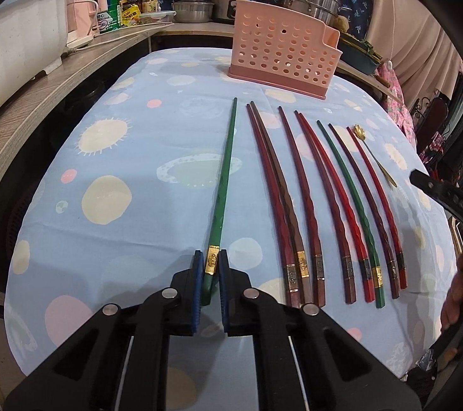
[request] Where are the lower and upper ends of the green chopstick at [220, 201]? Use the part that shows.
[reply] [204, 305] and [235, 97]
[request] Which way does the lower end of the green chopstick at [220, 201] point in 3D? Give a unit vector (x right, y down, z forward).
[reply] (-0.10, 0.85, -0.51)
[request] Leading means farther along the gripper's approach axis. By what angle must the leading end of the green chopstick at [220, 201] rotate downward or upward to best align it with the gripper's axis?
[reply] Turn it downward by 44 degrees
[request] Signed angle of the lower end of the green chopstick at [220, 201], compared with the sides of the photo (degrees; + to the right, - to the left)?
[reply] -8
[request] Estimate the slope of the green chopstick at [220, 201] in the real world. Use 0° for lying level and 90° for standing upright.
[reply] 0 degrees
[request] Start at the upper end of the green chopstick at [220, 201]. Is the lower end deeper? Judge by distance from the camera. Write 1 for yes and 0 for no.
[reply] 0
